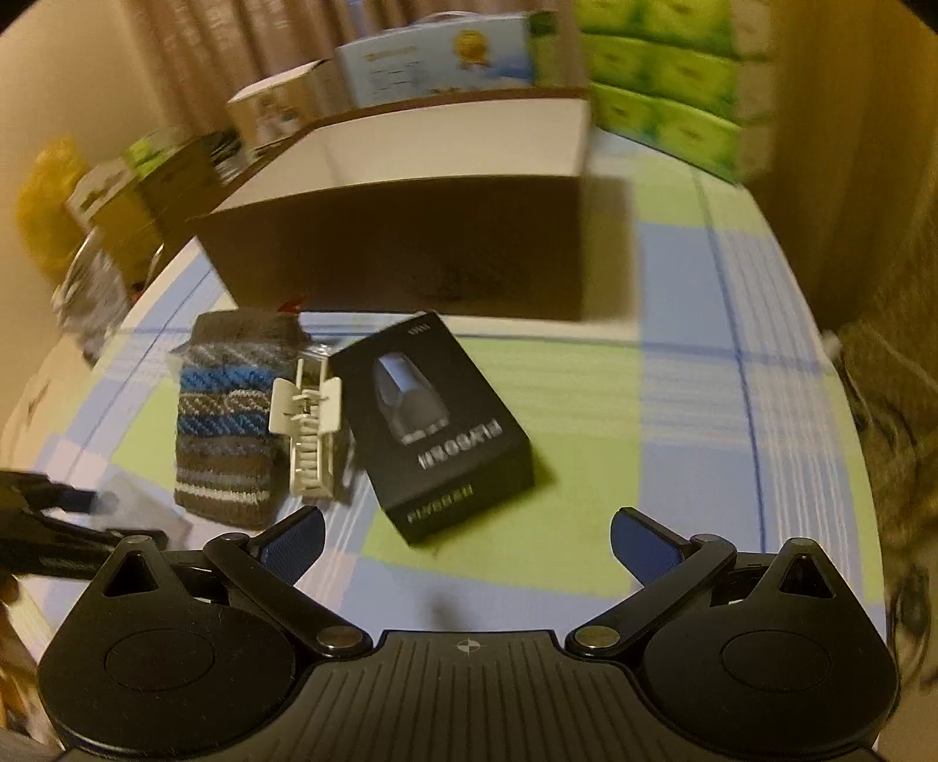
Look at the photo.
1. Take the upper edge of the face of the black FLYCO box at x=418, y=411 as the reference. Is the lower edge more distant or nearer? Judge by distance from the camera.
nearer
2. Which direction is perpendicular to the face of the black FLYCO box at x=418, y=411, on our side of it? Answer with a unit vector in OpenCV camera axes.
[-0.16, -0.66, -0.74]
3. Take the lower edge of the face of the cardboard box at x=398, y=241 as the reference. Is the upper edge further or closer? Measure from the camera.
closer
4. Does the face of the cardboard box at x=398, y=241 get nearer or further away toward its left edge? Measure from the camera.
further away
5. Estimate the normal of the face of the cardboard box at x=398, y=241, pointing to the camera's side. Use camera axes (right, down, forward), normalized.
[-0.26, 0.77, -0.59]
